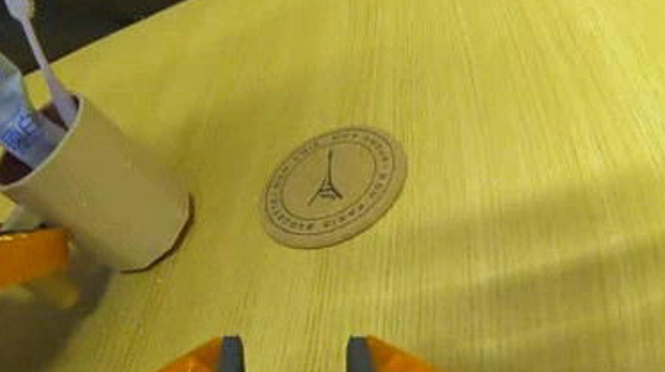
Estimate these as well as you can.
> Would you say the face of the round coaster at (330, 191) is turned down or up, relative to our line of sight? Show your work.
Normal (right, down, forward): x=-0.44, y=-0.60, z=-0.67
Result: Up.
